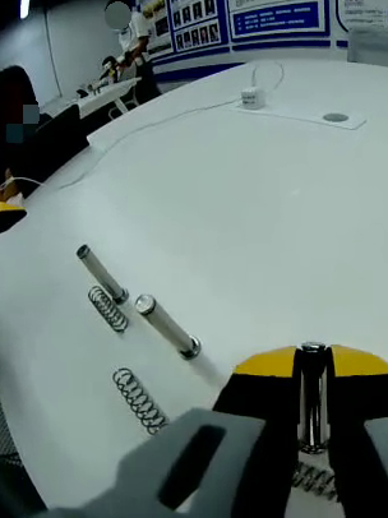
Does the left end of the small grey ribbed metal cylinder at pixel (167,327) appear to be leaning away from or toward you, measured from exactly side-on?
Toward me
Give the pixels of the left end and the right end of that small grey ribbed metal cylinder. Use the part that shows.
(138,297) and (198,354)
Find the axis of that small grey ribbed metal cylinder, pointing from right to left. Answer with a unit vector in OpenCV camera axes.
(-0.36, -0.63, -0.69)
